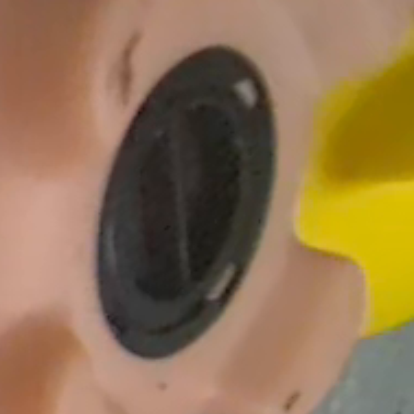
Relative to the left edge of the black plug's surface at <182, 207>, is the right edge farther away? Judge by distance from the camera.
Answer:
yes
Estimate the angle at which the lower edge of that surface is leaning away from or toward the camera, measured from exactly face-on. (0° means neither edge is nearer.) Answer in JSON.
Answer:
{"direction": "away", "degrees": 7}
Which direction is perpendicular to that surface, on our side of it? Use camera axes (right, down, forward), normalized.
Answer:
[0.89, 0.06, -0.45]
